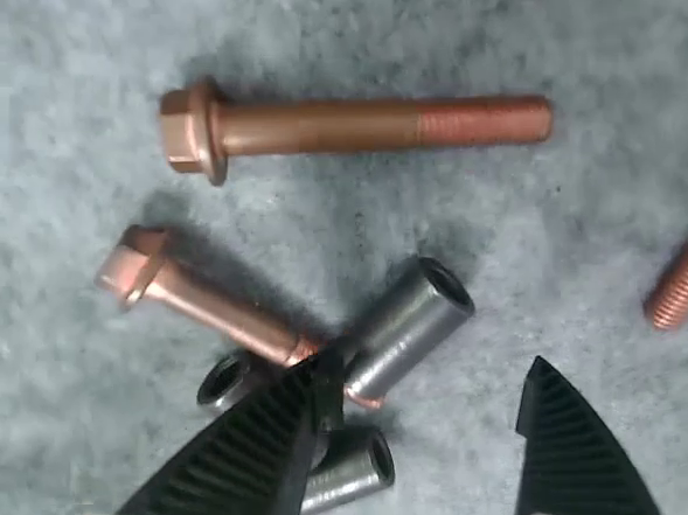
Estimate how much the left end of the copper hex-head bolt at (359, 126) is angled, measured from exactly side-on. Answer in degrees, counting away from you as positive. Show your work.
Ends: left (162, 134); right (552, 117)
Axis, right to left (right, down, forward): (-1.00, 0.08, -0.06)
Result: -7
